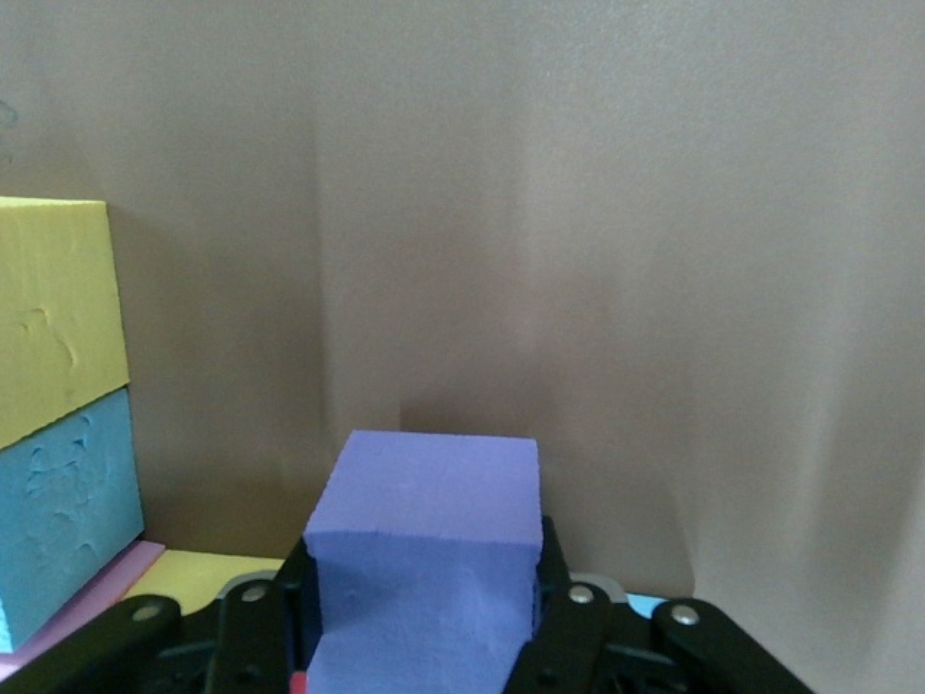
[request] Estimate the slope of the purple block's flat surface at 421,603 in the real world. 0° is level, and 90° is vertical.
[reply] 3 deg
